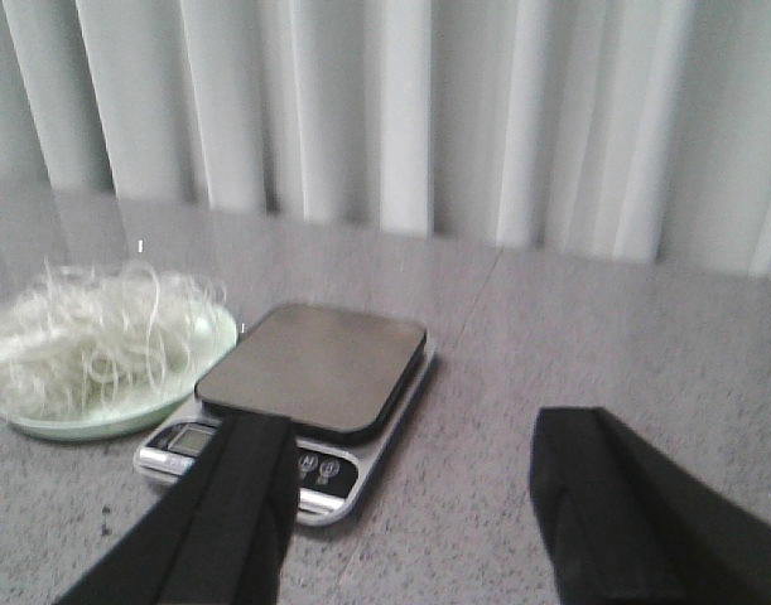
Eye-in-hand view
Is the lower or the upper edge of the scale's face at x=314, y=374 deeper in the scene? The upper edge
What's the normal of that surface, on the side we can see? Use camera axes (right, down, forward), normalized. [-0.02, -0.87, -0.49]
